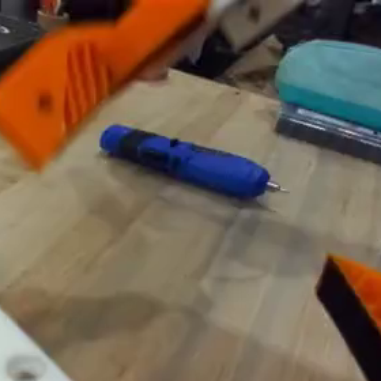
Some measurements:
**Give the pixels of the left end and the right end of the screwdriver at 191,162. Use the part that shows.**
101,135 and 286,191

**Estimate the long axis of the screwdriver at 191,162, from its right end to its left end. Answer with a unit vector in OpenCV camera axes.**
[-0.94, -0.31, 0.13]

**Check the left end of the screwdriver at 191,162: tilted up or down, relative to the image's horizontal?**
Up.

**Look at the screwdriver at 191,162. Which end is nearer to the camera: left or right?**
Right.

